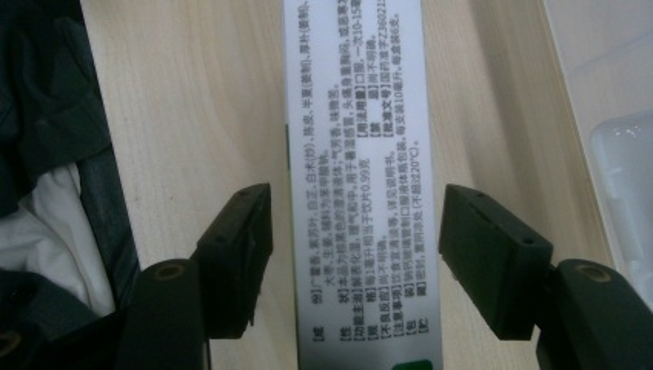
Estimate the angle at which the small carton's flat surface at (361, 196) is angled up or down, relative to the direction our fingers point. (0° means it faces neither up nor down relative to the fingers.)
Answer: 18 degrees up.
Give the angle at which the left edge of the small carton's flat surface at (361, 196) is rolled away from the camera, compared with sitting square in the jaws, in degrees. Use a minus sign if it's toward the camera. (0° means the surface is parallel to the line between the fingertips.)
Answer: -1
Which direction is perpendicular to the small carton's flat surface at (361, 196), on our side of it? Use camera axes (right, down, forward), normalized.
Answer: [0.03, -0.01, -1.00]
